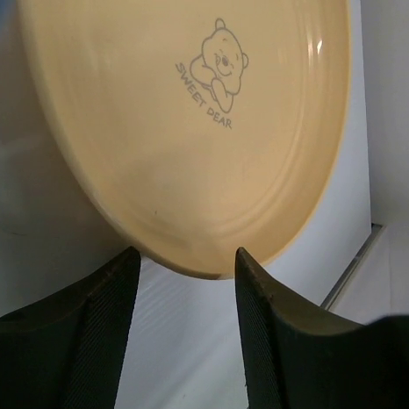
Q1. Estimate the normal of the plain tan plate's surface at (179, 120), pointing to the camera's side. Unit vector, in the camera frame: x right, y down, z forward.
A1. x=0.74, y=0.09, z=-0.66

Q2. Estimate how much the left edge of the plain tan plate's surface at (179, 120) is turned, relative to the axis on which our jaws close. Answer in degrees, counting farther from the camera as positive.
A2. -47

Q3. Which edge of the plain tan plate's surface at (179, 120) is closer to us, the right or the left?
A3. left

